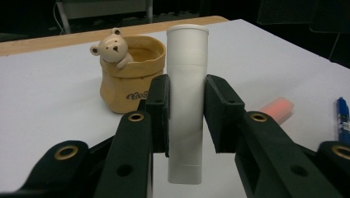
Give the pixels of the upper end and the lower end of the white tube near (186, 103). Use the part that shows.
(187, 24) and (185, 184)
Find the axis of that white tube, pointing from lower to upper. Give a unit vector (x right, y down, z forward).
[0.01, -1.00, -0.06]
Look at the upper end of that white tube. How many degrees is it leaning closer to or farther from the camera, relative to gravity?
farther by 38°
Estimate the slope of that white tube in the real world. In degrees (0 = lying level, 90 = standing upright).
50°
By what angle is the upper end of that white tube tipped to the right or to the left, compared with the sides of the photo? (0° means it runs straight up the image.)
right by 1°
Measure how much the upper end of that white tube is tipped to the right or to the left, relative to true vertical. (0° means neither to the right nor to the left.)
left by 14°
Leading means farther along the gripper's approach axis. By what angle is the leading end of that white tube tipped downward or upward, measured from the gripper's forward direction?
up by 75°
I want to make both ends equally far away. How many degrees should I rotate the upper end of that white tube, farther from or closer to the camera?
turn it farther from the camera by 6°
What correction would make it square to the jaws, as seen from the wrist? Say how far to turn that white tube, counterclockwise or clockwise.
0°
